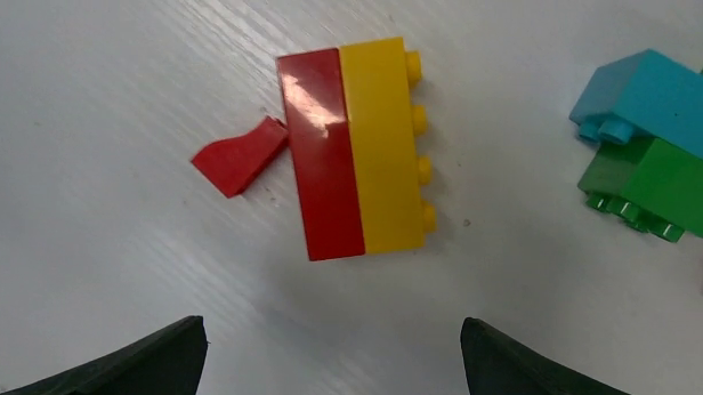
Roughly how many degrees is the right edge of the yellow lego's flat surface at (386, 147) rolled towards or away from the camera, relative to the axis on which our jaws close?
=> 1° towards
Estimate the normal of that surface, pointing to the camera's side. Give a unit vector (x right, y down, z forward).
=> [-0.02, 0.11, -0.99]
